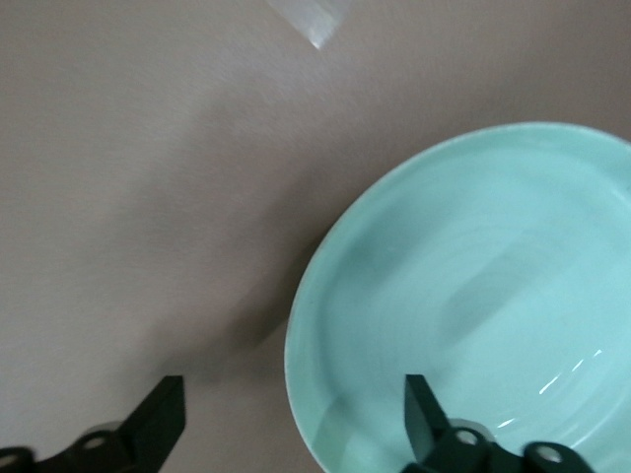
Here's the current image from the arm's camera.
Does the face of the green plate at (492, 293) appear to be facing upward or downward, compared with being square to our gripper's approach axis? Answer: downward
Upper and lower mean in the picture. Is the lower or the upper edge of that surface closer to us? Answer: the upper edge
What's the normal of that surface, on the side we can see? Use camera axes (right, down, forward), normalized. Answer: x=0.05, y=0.24, z=-0.97
